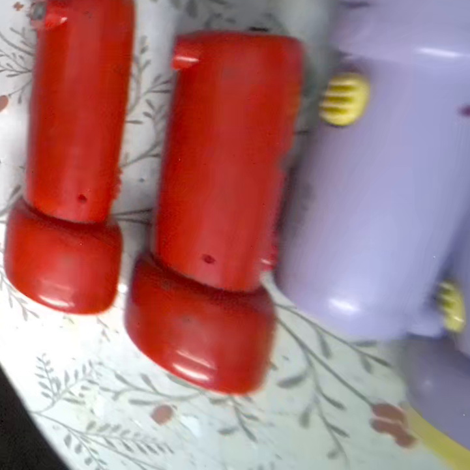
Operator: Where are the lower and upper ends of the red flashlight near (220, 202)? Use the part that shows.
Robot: (194, 384) and (244, 32)
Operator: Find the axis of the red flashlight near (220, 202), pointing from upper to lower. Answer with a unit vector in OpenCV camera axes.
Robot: [-0.21, 0.94, 0.27]
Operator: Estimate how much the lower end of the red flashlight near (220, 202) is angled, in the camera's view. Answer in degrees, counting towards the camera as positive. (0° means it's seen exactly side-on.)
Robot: -14
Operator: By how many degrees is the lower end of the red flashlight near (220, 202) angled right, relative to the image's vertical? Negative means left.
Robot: -8
